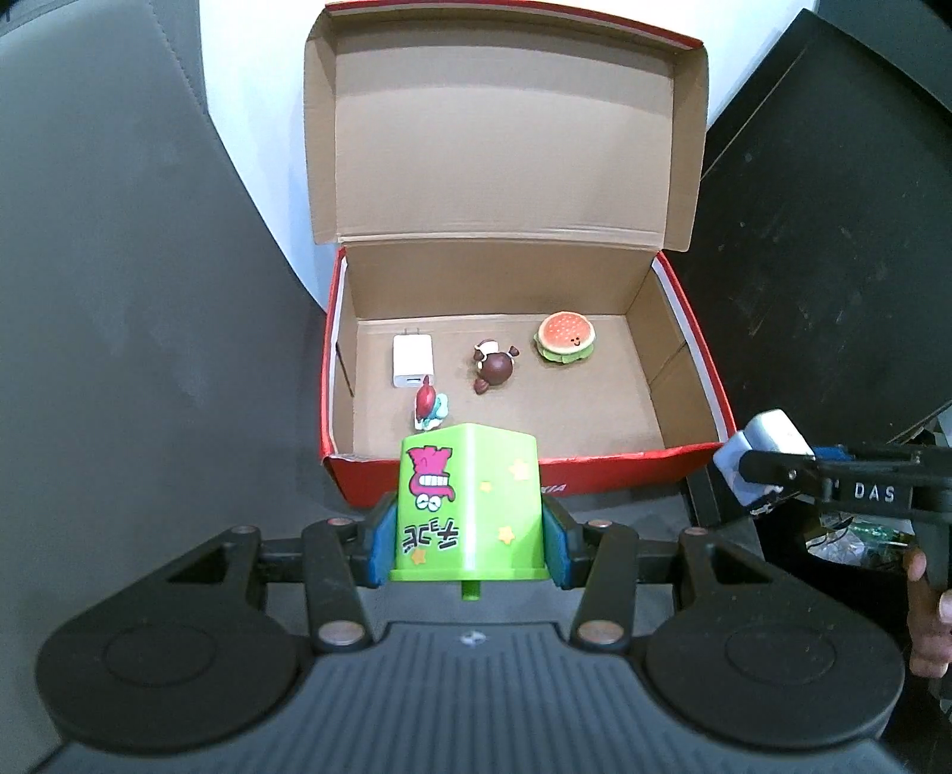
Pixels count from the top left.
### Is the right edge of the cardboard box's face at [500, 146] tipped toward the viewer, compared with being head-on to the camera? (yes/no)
no

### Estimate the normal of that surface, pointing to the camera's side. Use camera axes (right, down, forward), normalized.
x=0.12, y=0.48, z=-0.87

